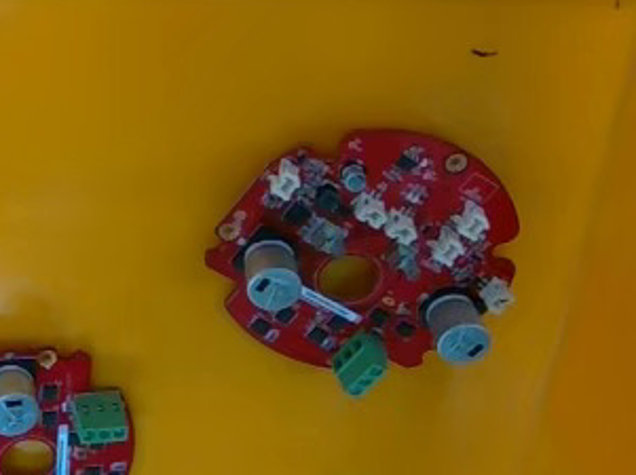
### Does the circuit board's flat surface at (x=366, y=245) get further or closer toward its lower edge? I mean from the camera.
Further.

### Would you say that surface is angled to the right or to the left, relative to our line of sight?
Right.

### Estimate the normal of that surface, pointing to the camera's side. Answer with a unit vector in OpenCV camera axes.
[0.16, 0.59, -0.79]

